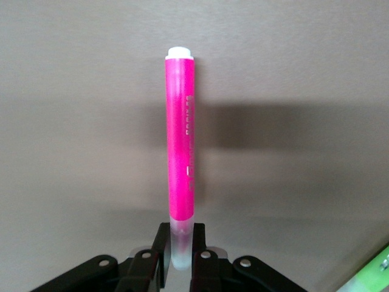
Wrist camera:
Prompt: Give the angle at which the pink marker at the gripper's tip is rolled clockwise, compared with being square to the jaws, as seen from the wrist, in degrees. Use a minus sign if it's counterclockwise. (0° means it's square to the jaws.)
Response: 2

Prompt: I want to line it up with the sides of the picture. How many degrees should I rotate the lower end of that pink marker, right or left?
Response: 0°

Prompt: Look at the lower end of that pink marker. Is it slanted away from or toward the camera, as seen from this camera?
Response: away

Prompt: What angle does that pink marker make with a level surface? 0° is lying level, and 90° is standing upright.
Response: 3°

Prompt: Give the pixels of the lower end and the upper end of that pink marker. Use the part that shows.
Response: (x=182, y=269) and (x=180, y=47)

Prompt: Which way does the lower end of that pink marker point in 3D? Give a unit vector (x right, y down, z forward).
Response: [-0.01, 0.97, 0.24]

